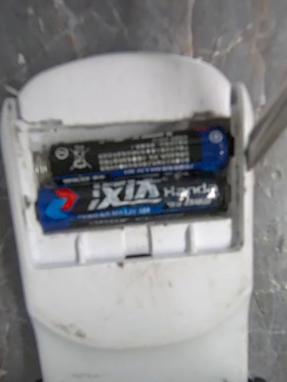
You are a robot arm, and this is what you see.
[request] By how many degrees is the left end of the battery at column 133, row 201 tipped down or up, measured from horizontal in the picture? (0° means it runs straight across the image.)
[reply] down by 7°
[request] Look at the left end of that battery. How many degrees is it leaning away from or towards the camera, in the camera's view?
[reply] towards the camera by 1°
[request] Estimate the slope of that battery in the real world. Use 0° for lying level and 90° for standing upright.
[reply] 4°
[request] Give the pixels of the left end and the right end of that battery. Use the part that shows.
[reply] column 37, row 212 and column 228, row 190
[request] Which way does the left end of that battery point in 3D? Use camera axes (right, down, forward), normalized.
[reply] (-0.99, 0.11, -0.05)
